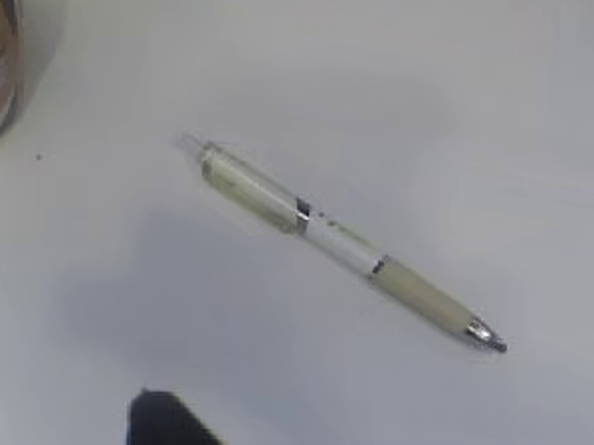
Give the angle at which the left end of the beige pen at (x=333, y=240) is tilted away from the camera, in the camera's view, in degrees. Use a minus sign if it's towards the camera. 1
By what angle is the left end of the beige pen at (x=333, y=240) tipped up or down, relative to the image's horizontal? 33° up
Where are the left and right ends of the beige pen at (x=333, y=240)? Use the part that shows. (x=181, y=142) and (x=505, y=351)
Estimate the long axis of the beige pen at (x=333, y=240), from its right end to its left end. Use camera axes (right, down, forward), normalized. (-0.82, -0.57, 0.05)
